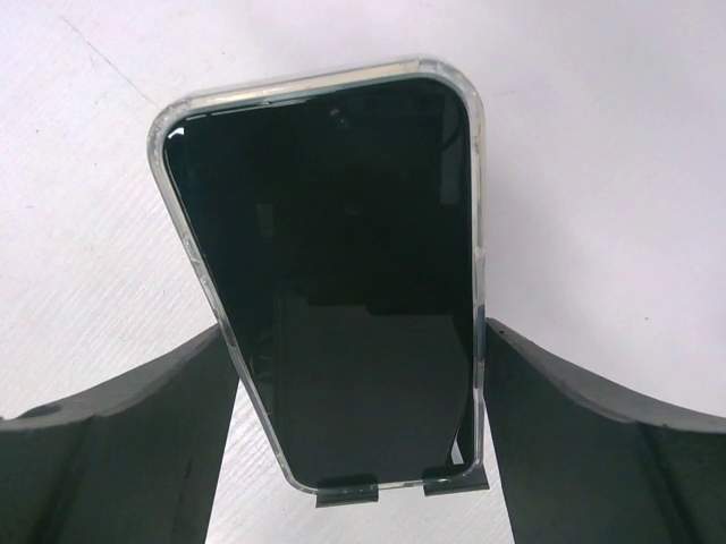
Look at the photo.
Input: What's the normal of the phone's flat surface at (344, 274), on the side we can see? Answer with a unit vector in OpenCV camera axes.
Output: x=0.02, y=0.52, z=-0.85
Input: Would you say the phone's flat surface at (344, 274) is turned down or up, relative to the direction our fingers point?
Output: Up
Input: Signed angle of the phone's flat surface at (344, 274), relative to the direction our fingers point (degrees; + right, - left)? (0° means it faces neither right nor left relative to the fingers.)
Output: 2
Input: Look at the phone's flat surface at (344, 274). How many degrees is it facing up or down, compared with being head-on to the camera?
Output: Down by 32 degrees
